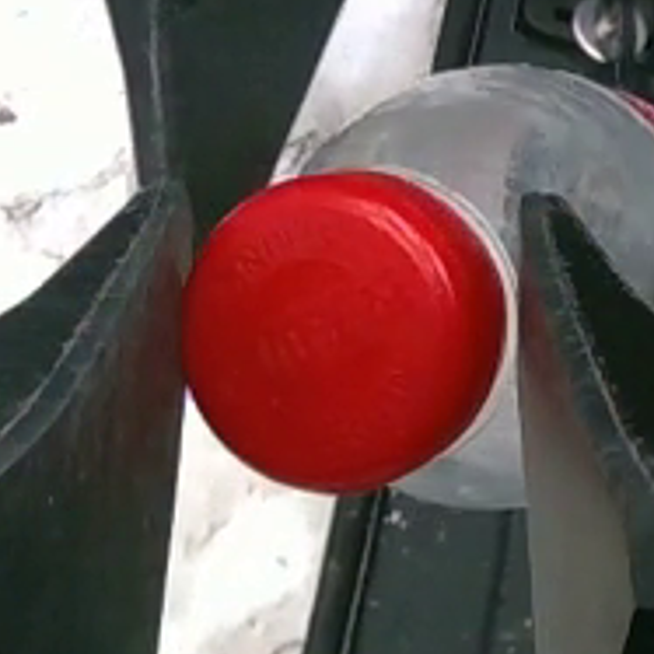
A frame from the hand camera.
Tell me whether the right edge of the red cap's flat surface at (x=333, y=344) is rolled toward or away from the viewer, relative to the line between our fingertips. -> Toward the viewer
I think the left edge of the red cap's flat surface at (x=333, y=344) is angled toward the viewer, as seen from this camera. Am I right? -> No
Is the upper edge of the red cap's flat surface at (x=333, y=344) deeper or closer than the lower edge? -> Closer
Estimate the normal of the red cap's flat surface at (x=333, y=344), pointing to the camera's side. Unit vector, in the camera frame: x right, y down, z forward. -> x=-0.27, y=0.13, z=-0.96
